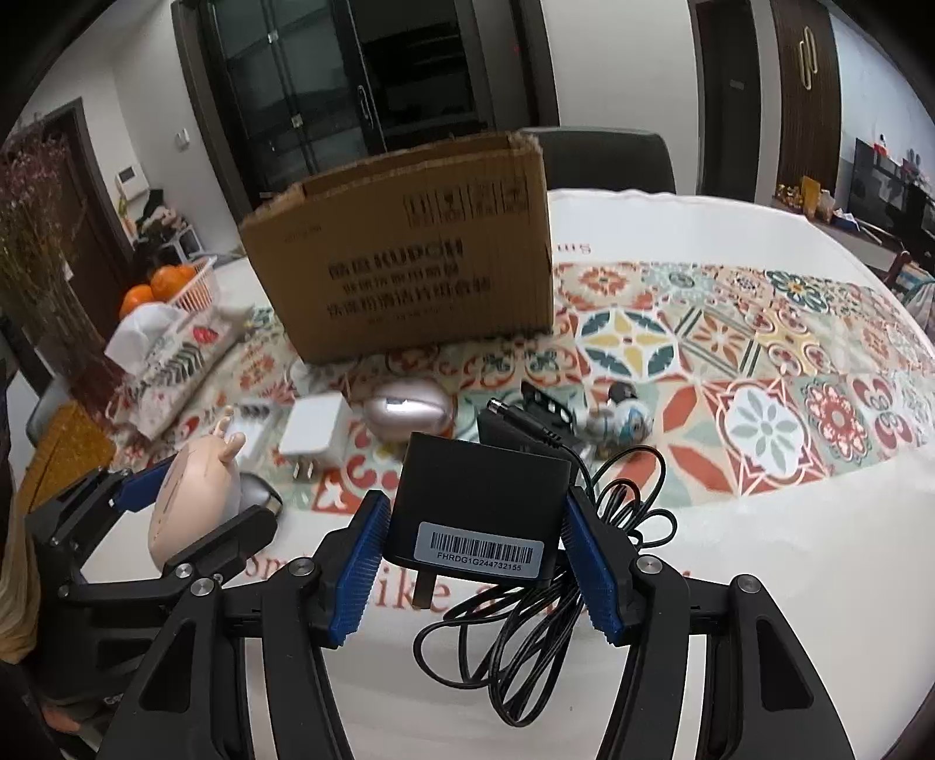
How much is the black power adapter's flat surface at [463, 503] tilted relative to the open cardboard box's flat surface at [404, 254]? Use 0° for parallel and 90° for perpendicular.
79 degrees
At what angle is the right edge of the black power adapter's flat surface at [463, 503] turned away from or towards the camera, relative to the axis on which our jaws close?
Towards by 1 degree
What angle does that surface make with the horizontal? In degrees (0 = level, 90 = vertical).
16 degrees
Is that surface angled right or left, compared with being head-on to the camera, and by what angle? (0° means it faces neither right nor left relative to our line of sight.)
Left by 2 degrees
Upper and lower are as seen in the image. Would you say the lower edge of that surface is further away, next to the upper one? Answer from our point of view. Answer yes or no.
No
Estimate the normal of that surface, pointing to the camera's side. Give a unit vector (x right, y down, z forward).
(-0.02, -0.52, -0.85)
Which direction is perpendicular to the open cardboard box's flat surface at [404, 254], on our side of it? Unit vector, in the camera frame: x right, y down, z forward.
(0.02, 0.73, -0.68)
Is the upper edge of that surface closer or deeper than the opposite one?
Closer
